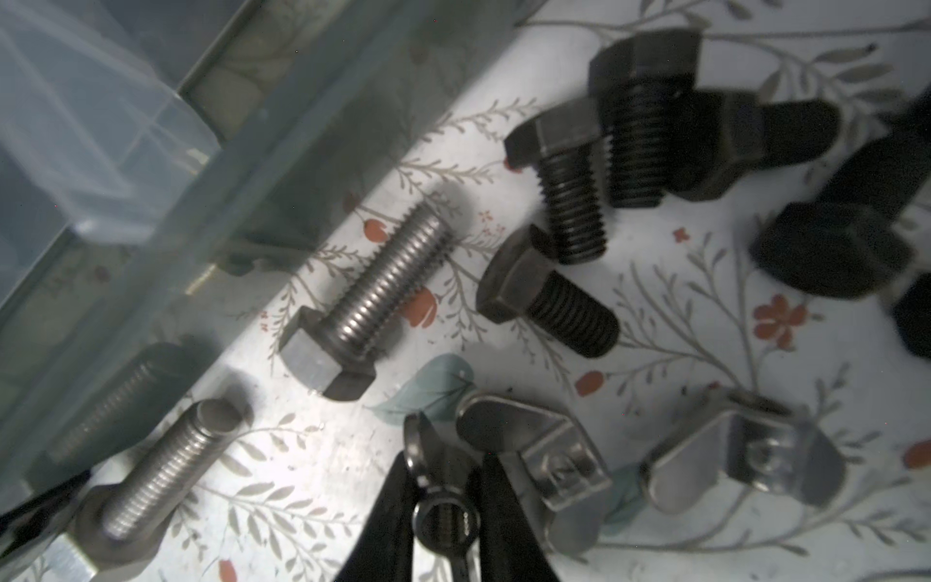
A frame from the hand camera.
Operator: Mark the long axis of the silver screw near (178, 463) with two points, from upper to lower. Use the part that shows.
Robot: (230, 404) and (111, 539)
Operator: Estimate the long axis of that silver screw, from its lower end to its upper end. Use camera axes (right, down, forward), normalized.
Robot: x=0.67, y=-0.74, z=0.09
